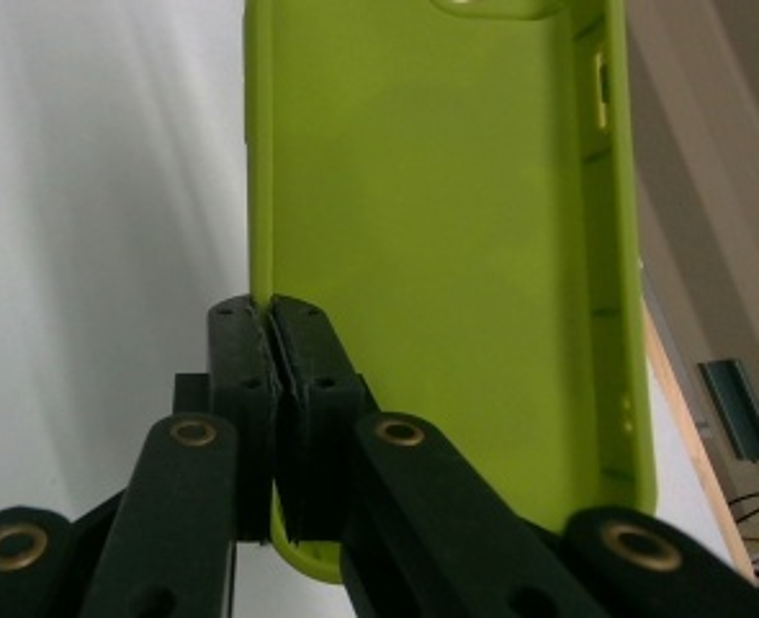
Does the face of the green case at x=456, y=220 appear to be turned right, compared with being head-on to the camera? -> Yes.
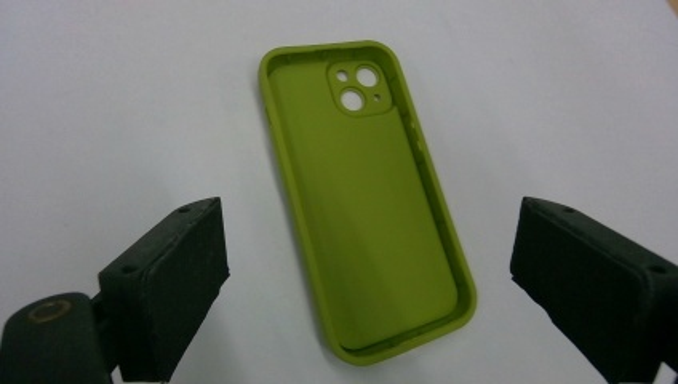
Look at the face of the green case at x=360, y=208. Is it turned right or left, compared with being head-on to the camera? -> Right.
